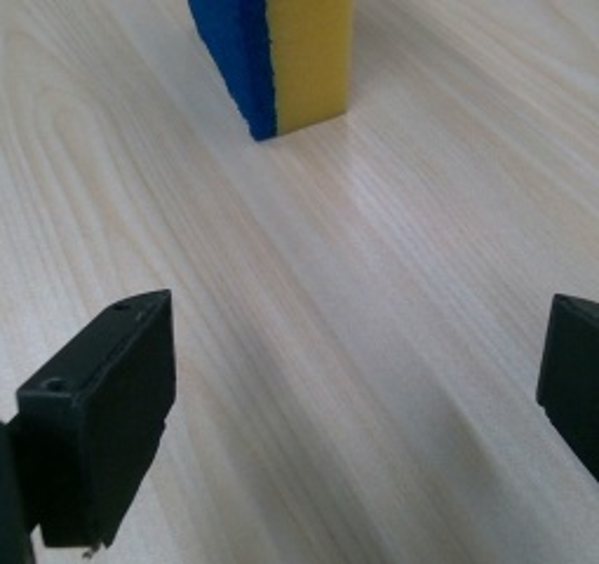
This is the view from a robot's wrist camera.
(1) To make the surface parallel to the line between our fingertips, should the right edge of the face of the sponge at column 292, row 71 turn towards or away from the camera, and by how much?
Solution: Turn it towards the camera by 23°.
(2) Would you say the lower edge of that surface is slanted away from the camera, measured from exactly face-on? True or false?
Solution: True.
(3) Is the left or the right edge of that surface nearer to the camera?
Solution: Left.
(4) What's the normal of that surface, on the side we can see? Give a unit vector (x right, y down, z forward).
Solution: x=0.39, y=0.82, z=-0.43
